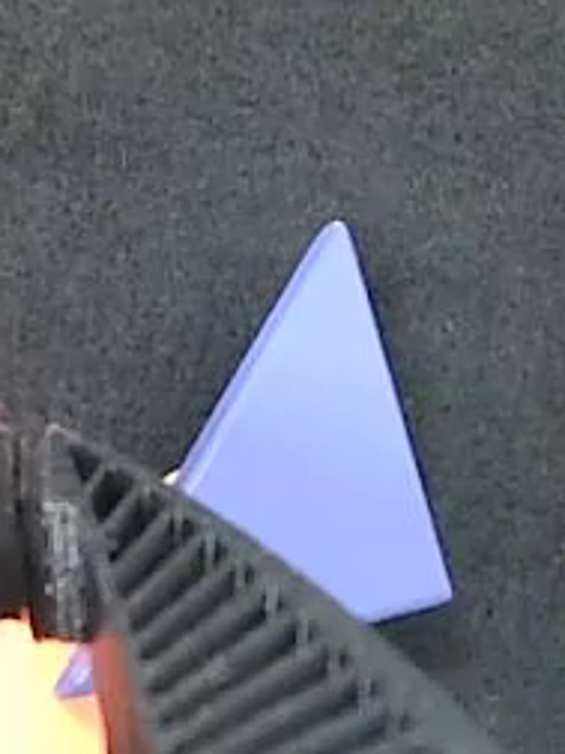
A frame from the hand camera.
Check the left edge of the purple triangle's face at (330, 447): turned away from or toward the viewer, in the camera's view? Toward.
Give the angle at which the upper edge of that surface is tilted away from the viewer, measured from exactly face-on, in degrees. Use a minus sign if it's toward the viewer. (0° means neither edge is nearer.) 8
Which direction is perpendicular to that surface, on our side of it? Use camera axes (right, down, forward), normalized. (0.27, -0.18, -0.95)
